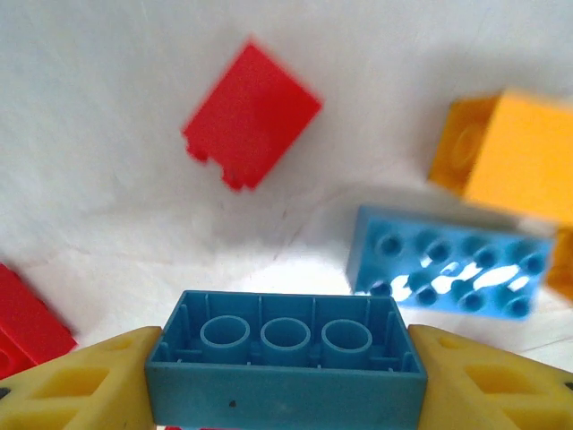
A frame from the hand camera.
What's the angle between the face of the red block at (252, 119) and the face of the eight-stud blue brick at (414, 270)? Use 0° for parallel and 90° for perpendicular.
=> 6°
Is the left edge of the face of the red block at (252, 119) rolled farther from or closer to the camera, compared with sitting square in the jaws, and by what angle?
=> farther by 3°
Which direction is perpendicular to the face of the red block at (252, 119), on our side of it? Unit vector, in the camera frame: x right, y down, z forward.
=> [-0.04, 0.27, -0.96]
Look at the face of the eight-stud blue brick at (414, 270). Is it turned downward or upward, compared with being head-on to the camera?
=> down
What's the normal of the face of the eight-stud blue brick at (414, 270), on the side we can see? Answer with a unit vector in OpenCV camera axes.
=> [-0.04, 0.17, -0.98]
